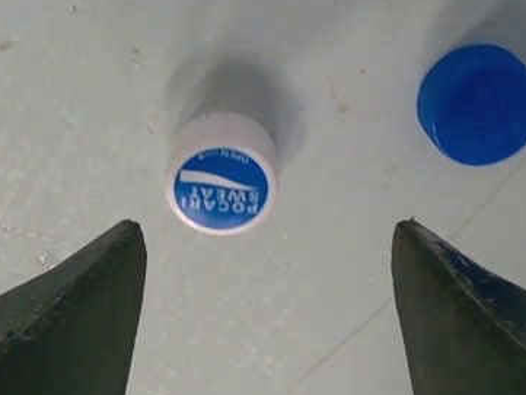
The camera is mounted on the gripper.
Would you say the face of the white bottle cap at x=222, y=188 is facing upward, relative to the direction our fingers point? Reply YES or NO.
YES
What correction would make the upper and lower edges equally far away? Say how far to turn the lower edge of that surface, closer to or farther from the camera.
Turn it 29° closer to the camera.
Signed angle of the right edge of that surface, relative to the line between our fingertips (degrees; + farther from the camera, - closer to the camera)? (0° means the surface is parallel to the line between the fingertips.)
3
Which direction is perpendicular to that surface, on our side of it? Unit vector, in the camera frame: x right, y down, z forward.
[0.04, 0.50, -0.86]
